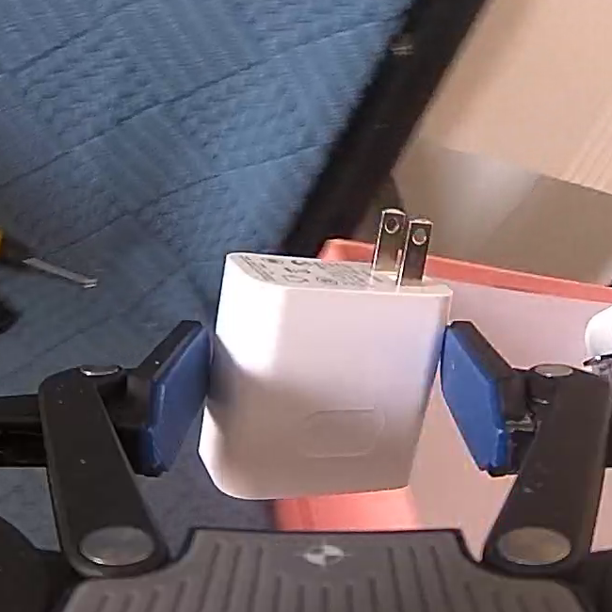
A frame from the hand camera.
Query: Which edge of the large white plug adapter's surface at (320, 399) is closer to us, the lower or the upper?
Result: Upper.
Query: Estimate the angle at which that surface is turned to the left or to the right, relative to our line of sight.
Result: Right by 11°.
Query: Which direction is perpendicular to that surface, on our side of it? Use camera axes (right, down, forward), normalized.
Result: x=0.15, y=0.32, z=-0.93
